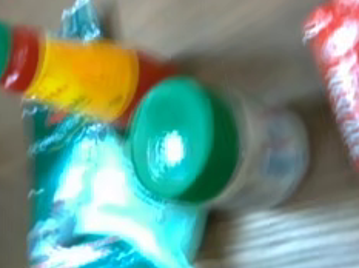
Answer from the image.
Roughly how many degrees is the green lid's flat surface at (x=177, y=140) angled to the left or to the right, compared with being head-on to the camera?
46° to the left

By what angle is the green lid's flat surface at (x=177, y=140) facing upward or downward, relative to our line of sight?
13° upward

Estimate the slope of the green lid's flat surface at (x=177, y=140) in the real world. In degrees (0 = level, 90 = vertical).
1°

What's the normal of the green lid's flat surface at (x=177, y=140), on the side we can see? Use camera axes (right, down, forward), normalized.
[-0.71, -0.17, -0.68]

